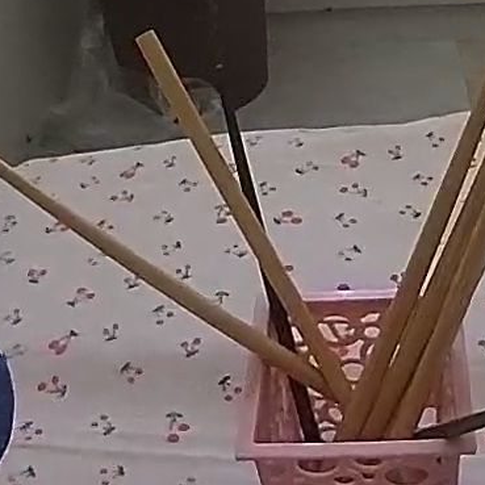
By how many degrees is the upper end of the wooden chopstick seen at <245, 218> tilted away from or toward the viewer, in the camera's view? 7° toward
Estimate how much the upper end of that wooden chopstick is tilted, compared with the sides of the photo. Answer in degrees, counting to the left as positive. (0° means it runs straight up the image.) 29
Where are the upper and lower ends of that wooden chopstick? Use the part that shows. <144, 33> and <351, 400>
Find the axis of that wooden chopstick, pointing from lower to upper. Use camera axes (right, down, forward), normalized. (-0.49, -0.86, -0.14)
